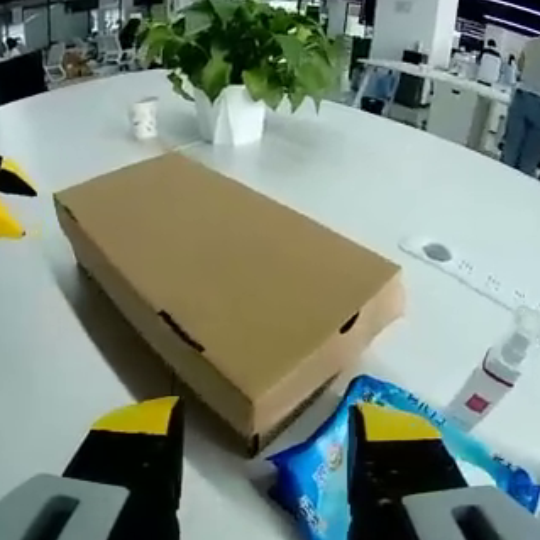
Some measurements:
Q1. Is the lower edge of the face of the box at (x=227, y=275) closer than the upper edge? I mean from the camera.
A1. Yes

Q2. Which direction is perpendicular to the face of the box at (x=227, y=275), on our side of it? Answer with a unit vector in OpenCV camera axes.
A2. (0.05, -0.76, -0.65)

